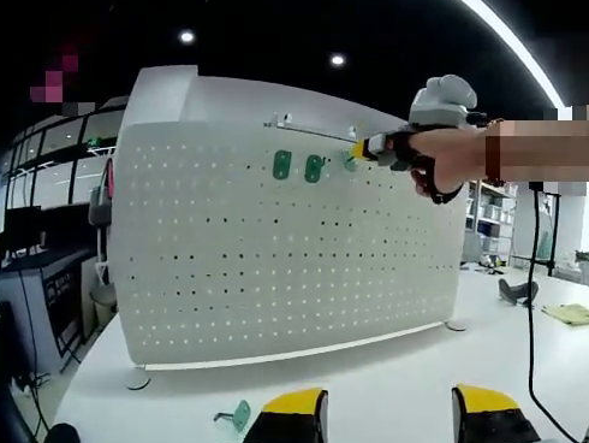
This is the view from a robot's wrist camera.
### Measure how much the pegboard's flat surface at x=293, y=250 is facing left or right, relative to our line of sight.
16° right

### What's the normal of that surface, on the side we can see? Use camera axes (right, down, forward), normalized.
(0.27, 0.04, -0.96)

